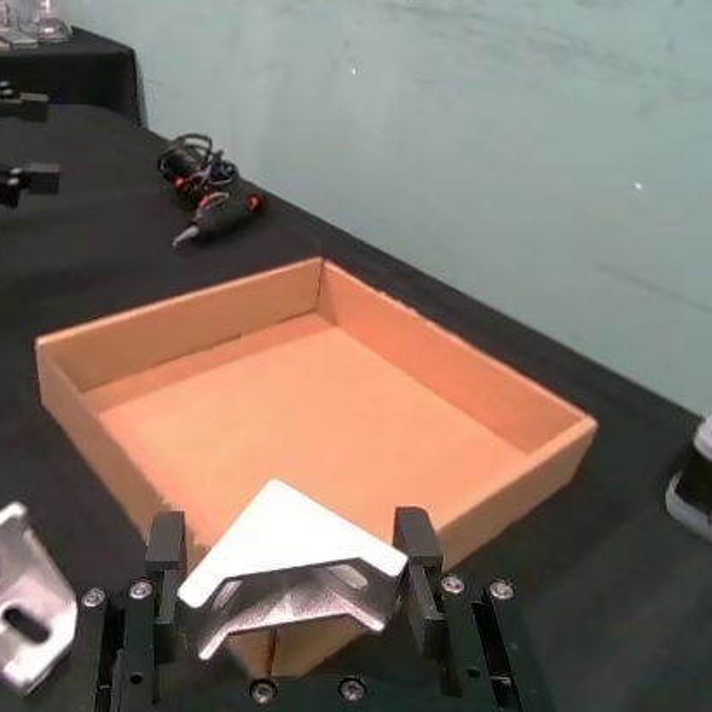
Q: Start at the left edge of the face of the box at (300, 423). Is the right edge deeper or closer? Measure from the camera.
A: Deeper.
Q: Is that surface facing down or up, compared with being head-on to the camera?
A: Up.
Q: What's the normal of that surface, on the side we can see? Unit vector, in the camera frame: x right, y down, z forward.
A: (0.17, -0.81, -0.55)
